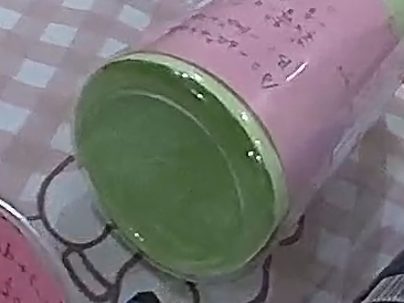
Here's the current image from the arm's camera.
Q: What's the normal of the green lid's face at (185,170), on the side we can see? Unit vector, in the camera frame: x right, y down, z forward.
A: (-0.51, 0.48, -0.71)
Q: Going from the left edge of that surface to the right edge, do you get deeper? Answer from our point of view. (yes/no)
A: no
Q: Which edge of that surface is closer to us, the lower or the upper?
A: the upper edge
